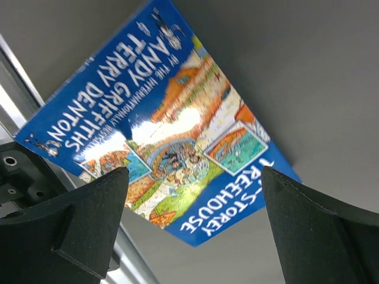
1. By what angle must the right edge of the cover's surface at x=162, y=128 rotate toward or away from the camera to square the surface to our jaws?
turn it 10 deg toward the camera
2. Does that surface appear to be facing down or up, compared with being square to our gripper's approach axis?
up
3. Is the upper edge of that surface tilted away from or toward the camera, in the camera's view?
toward the camera
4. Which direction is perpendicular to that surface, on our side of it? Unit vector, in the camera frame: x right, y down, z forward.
x=0.15, y=0.55, z=-0.82
